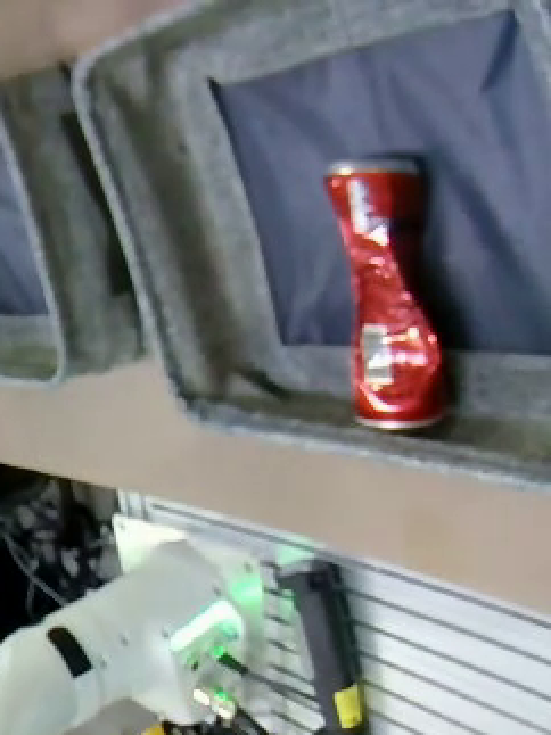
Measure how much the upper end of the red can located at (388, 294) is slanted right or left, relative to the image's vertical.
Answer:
Left by 6 deg
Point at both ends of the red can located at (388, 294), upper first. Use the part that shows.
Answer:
(369, 160) and (397, 428)
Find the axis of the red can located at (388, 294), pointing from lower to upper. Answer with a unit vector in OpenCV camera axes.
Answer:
x=-0.07, y=-0.99, z=-0.13
